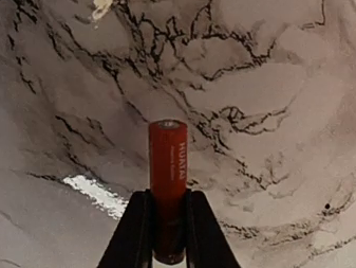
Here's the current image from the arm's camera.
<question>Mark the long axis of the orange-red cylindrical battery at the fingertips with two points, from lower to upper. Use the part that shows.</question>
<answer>(x=169, y=264) and (x=167, y=120)</answer>
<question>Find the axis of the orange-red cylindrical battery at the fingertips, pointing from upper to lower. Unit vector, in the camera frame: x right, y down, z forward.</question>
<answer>x=0.01, y=0.96, z=0.28</answer>
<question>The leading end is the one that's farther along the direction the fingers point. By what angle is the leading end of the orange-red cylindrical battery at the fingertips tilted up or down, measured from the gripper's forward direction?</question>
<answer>65° up</answer>
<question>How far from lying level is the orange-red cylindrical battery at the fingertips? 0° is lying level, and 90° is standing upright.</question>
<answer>11°</answer>
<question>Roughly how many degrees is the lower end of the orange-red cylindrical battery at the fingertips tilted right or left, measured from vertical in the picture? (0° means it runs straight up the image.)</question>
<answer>1° right</answer>
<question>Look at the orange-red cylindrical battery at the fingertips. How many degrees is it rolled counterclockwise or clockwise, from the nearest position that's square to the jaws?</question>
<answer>0°</answer>
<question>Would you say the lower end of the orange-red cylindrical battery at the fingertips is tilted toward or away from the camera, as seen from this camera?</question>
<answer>away</answer>
